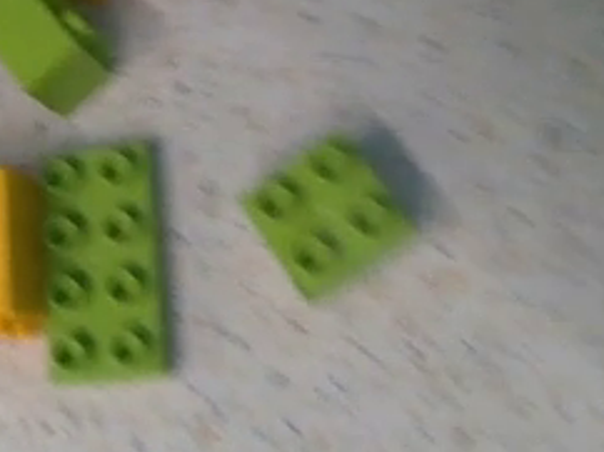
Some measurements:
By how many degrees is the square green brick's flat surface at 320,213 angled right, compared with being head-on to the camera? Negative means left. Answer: -5
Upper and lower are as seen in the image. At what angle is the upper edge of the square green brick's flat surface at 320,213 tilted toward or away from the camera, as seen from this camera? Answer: away by 10 deg
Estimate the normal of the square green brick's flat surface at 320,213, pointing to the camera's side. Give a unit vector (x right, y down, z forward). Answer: [-0.10, -0.16, -0.98]
